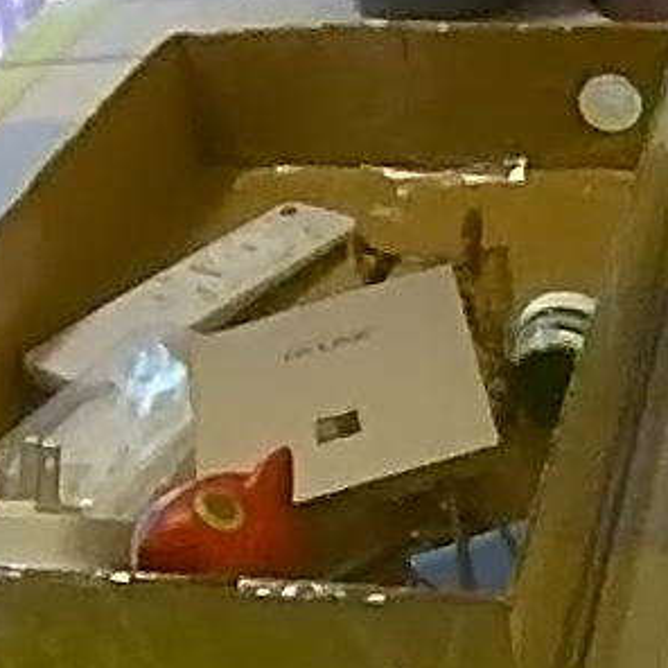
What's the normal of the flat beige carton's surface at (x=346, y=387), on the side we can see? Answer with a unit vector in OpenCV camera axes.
(-0.27, -0.76, -0.59)
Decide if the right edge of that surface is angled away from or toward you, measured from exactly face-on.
Toward.
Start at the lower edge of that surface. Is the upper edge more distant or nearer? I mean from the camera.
More distant.
